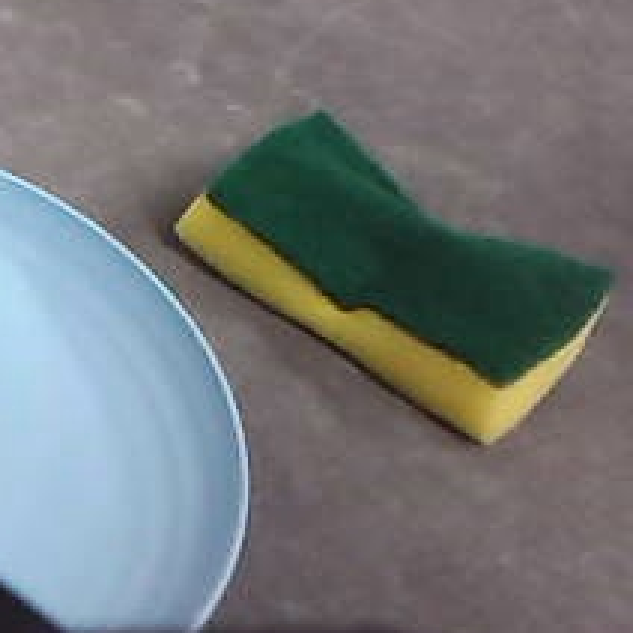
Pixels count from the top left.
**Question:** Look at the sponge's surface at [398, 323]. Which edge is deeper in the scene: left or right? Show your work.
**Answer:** Normal (right, down, forward): (-0.45, 0.29, -0.84)
Result: The left edge.

